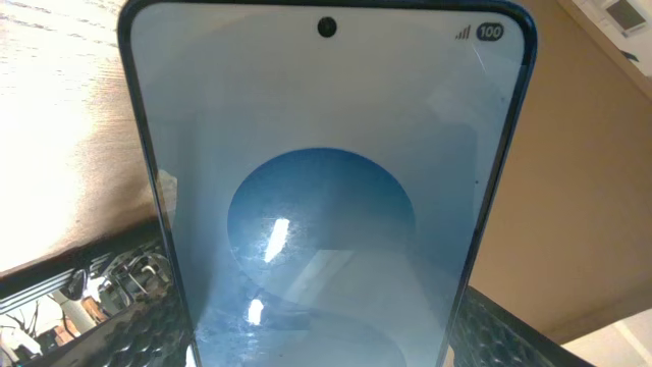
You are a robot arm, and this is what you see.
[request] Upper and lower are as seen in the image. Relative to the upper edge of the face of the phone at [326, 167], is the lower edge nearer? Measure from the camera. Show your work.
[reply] Normal (right, down, forward): (-0.03, 0.44, -0.90)
Result: no
